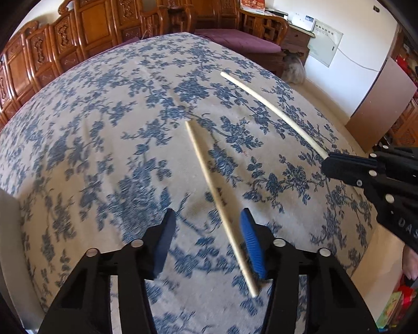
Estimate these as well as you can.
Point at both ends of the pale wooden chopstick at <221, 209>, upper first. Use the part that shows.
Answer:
<186, 121> and <256, 296>
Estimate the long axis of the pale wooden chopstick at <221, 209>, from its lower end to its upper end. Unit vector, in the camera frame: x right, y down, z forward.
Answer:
x=-0.34, y=-0.82, z=0.46
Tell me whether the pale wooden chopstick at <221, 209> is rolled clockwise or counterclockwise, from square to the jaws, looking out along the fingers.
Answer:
counterclockwise
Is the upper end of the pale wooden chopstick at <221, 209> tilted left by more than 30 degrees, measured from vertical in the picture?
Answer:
no
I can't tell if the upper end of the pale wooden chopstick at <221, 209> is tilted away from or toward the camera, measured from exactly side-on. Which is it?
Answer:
away
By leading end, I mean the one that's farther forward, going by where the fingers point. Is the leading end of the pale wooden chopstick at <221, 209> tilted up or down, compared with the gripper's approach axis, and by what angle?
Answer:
up by 47 degrees
